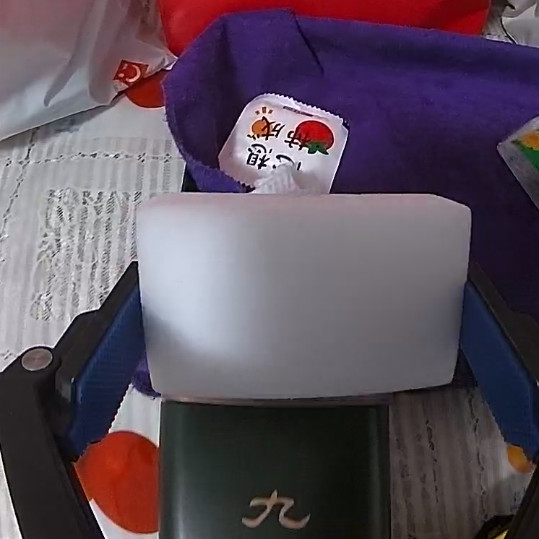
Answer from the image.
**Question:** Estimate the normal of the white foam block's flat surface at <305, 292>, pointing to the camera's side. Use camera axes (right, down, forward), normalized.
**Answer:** x=-0.01, y=0.26, z=-0.97

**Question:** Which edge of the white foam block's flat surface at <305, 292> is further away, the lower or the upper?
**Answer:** Lower

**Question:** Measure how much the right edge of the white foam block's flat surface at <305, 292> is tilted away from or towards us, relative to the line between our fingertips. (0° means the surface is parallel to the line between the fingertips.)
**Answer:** 3 deg away

